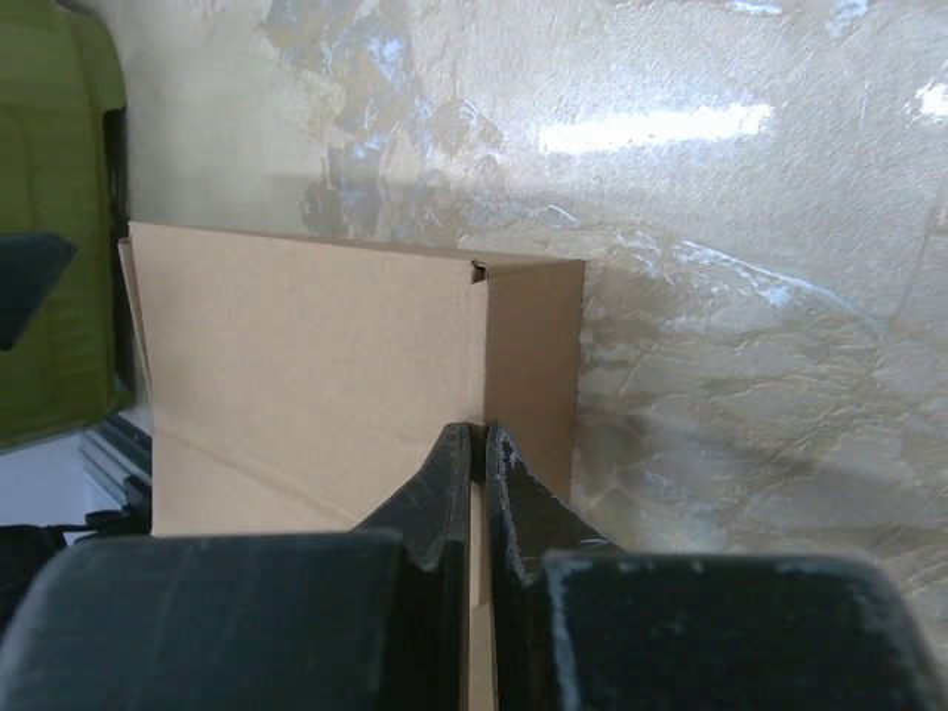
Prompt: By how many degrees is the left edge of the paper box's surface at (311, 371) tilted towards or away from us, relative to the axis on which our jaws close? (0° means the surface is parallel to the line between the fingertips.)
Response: 36° away from us

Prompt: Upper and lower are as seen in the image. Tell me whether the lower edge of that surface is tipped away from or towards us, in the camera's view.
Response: away from us

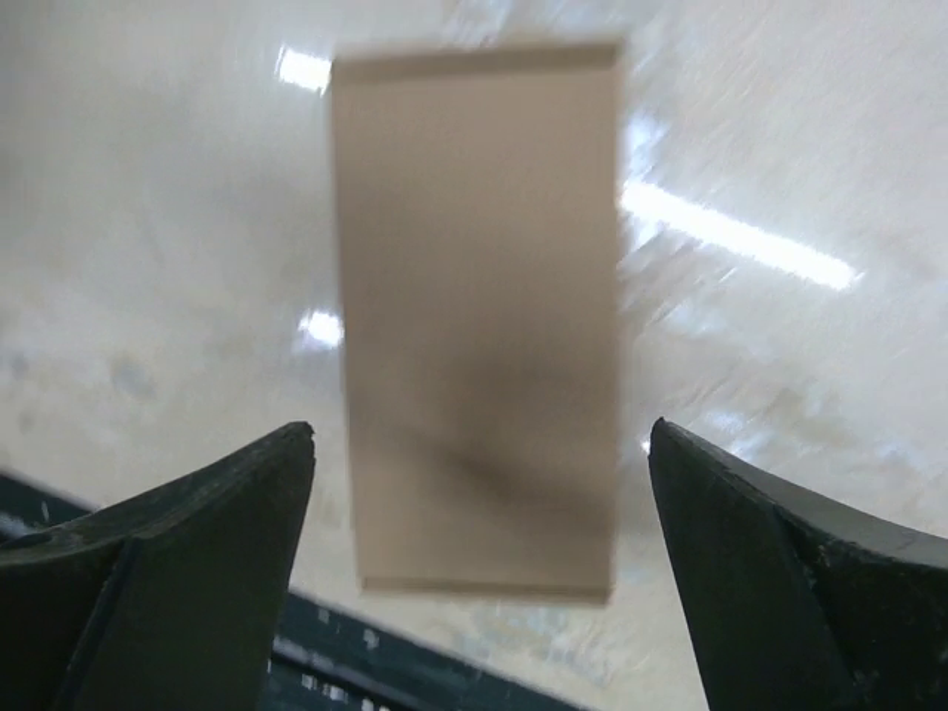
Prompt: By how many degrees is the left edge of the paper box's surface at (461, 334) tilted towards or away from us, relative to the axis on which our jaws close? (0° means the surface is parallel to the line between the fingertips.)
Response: 6° away from us

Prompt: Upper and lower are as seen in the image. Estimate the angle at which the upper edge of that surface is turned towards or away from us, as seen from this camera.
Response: 7° towards us

